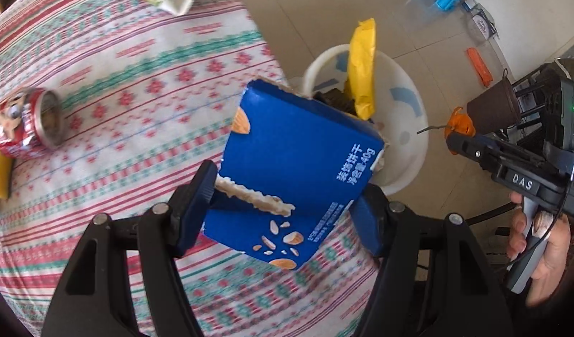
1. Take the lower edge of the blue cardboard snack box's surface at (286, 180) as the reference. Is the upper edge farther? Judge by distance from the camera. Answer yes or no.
no
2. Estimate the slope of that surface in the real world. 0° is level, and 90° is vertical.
43°
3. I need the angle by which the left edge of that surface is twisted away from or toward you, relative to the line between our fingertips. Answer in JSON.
{"direction": "away", "degrees": 8}
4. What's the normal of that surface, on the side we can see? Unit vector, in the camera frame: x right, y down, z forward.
[-0.08, 0.47, -0.88]
